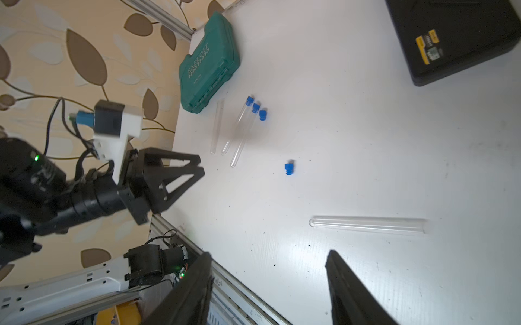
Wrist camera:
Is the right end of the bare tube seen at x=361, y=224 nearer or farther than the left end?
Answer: nearer
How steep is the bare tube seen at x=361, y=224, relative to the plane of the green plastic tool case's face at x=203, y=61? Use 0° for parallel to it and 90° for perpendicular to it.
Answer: 1 deg
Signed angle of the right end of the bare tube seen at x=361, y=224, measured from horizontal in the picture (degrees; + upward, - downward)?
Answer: -3
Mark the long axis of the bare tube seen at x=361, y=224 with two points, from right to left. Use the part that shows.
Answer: x=427, y=227 and x=309, y=221
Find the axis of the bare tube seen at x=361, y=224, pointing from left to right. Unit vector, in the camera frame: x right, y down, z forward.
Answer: [0.76, -0.13, -0.64]
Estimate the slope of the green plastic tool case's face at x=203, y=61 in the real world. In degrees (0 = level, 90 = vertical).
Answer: 1 deg
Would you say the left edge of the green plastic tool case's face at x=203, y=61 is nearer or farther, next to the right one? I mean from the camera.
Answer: farther
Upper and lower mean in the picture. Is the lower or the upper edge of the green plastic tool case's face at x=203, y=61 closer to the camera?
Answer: lower
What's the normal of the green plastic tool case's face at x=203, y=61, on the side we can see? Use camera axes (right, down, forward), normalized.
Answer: [-0.66, -0.12, -0.74]
